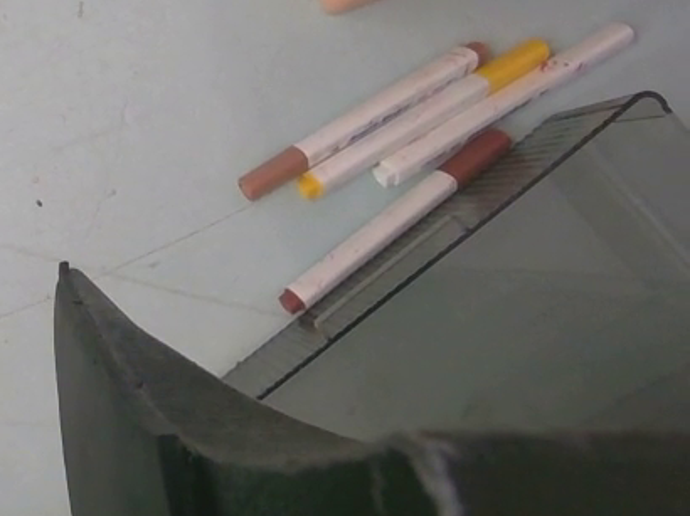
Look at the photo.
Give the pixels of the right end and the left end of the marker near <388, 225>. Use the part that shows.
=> <506, 134> and <283, 307>
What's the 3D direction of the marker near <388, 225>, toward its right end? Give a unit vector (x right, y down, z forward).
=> (0.75, -0.64, 0.17)
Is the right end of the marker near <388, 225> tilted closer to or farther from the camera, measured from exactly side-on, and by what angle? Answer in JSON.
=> {"direction": "farther", "degrees": 14}
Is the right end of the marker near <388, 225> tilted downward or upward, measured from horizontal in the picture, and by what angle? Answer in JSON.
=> {"direction": "up", "degrees": 38}
